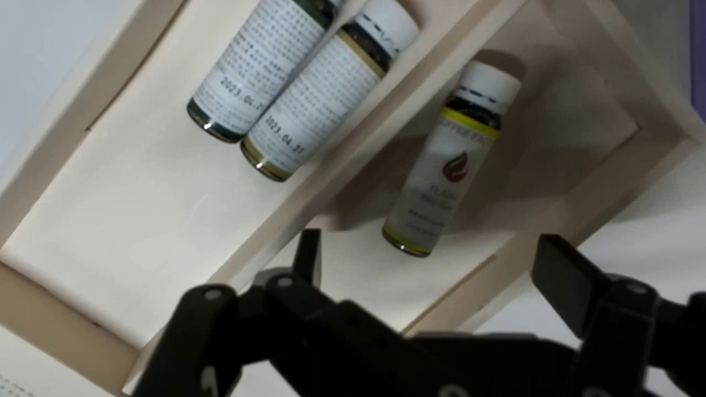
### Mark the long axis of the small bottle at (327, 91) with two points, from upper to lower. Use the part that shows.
(403, 8) and (257, 168)

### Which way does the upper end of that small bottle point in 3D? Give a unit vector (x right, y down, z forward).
(0.69, -0.70, -0.19)

